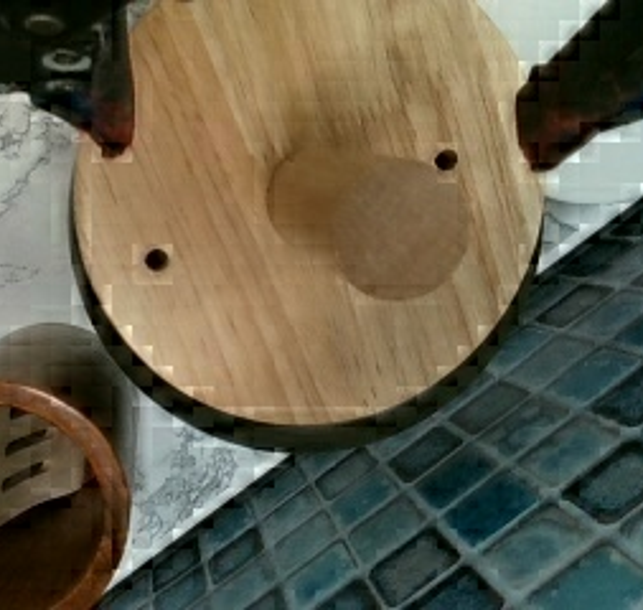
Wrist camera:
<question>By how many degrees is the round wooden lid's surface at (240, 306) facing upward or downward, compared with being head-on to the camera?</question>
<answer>down by 13°</answer>
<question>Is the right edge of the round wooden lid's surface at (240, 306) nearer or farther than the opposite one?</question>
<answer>farther</answer>
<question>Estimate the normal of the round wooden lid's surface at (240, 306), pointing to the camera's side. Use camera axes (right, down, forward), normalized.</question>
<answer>x=0.26, y=0.21, z=-0.94</answer>
